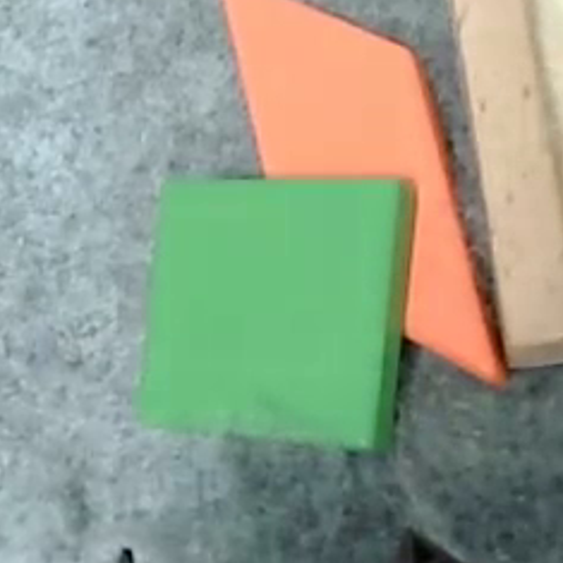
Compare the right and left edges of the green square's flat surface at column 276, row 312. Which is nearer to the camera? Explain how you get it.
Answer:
Normal (right, down, forward): [-0.19, -0.31, -0.93]
Result: right
